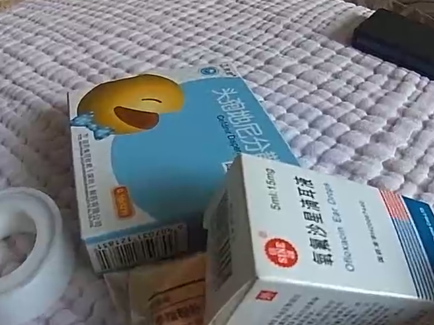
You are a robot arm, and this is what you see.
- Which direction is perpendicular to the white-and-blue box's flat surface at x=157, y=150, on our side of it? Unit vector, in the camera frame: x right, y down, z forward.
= [0.02, -0.73, -0.69]
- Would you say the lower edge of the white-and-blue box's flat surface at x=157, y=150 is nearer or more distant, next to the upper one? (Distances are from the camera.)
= nearer
